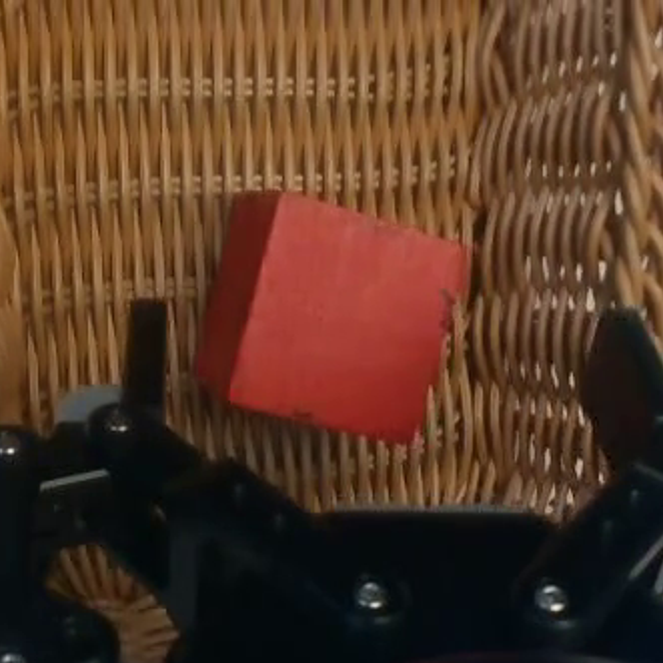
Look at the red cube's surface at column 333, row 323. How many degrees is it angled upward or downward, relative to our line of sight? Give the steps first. Normal (right, down, forward): x=0.27, y=0.10, z=-0.96
Result: 6 degrees downward
